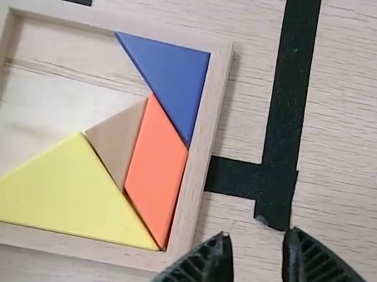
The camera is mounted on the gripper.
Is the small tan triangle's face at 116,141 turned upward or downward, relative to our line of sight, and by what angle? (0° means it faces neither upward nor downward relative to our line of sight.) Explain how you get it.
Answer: Normal (right, down, forward): (-0.07, -0.23, -0.97)
Result: up by 13 degrees
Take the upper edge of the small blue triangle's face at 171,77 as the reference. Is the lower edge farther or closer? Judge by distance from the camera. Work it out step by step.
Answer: Normal (right, down, forward): (-0.12, -0.23, -0.96)
Result: closer
